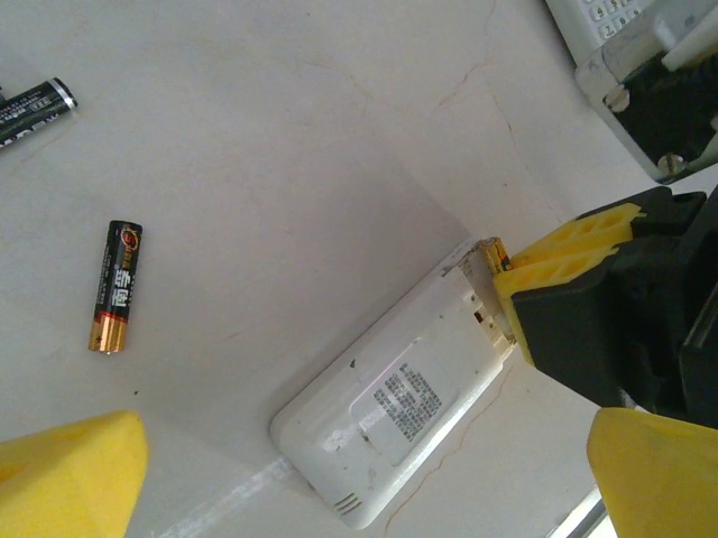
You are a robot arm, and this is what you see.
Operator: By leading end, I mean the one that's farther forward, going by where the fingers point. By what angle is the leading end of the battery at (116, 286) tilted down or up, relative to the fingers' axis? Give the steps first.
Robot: Ends: upper (126, 221); lower (105, 353)
Axis, lower to upper (right, down, forward): (0.11, -0.99, 0.09)
Fingers: (0.01, -0.43, 0.90)
Result: 59 deg up
